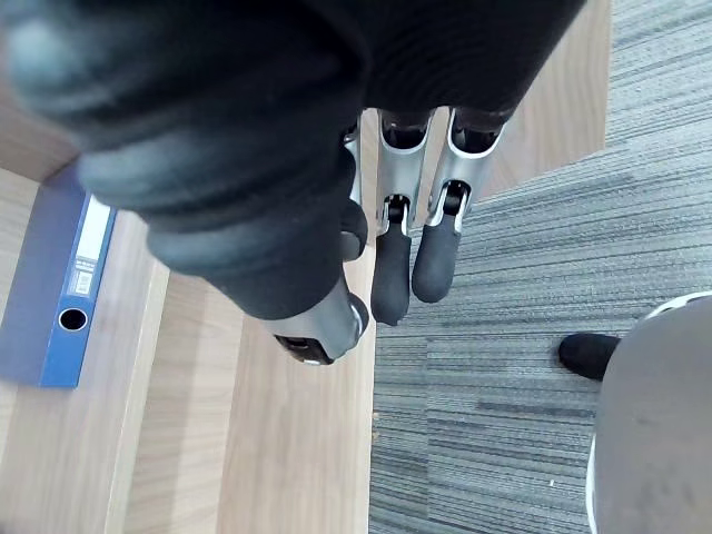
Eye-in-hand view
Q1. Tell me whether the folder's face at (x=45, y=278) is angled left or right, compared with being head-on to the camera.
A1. Left

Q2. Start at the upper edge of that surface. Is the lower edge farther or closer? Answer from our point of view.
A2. Closer

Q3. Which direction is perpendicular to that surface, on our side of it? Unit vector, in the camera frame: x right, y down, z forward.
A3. x=-0.46, y=-0.25, z=-0.85

